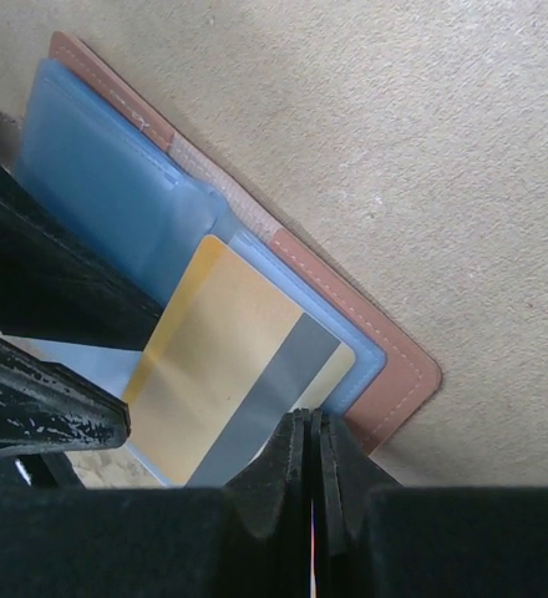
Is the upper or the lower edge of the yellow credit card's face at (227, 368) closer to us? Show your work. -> Normal (right, down, forward): x=-0.49, y=0.23, z=-0.84
Result: Upper.
